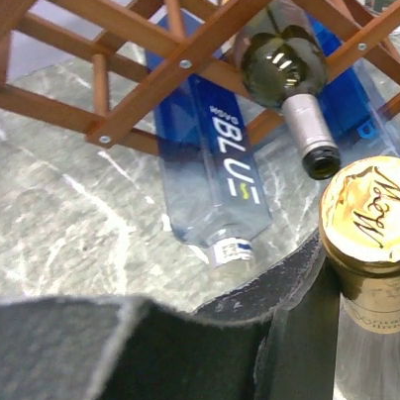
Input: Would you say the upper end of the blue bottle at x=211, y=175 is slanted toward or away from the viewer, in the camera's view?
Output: away
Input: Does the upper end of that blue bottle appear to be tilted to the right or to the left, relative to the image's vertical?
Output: left
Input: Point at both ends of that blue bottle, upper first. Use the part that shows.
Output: x=189, y=75 and x=232, y=270
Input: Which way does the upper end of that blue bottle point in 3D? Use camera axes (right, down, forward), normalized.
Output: [-0.16, -0.84, 0.52]
